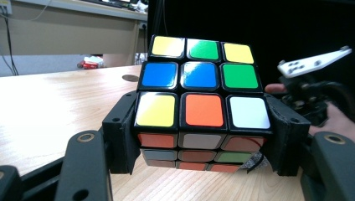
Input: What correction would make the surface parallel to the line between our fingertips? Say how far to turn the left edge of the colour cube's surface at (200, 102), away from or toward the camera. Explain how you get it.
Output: Normal (right, down, forward): [-0.01, -0.55, -0.83]
Line between the fingertips: [1.00, 0.00, 0.00]
Result: Turn it 1 degree toward the camera
